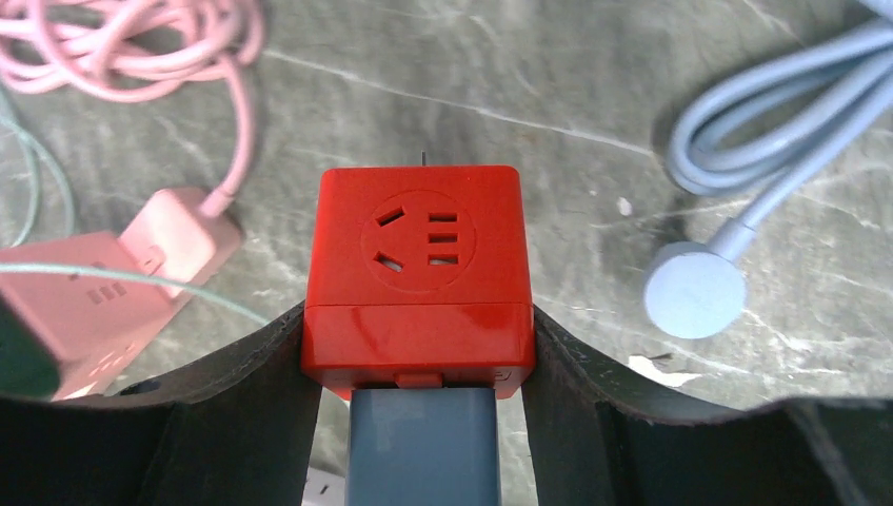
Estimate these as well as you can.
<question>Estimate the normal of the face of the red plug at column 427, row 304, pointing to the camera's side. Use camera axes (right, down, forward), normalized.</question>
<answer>(-0.01, -0.36, -0.93)</answer>
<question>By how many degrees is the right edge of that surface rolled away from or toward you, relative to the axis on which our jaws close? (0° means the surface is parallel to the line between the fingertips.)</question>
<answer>Toward by 1 degree</answer>
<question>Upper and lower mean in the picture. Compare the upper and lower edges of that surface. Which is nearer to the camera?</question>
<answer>Lower</answer>
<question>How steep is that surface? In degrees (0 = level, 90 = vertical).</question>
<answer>36 degrees</answer>
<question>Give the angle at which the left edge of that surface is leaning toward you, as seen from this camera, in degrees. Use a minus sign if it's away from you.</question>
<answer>-3</answer>
